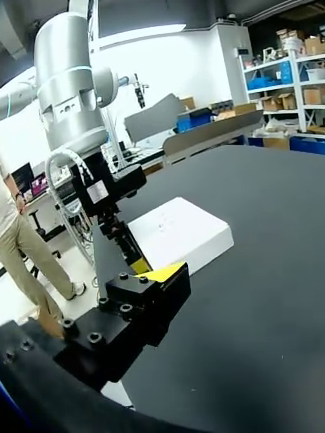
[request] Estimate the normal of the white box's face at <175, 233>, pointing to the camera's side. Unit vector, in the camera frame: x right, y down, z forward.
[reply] (-0.36, -0.82, -0.43)
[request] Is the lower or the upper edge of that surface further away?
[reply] Upper
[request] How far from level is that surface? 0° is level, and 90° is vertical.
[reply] 2°
